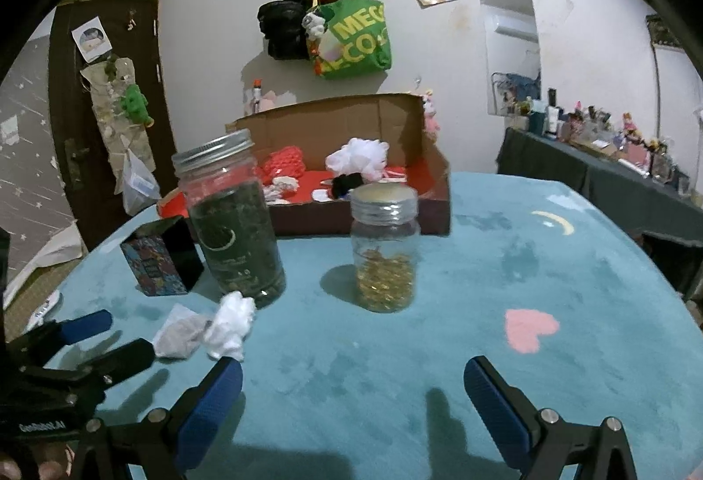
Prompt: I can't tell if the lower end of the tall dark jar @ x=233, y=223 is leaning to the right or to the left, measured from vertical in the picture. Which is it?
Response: To the right

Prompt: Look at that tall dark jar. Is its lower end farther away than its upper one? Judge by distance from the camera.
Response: Yes

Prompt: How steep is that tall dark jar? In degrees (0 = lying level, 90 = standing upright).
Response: 87 deg

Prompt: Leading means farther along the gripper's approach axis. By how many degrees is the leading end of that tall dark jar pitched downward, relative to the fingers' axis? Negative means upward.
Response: 69

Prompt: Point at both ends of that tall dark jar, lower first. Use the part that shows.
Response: x=261, y=308 and x=212, y=137

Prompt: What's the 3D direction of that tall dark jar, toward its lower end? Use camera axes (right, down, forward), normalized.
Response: x=0.09, y=0.89, z=0.44

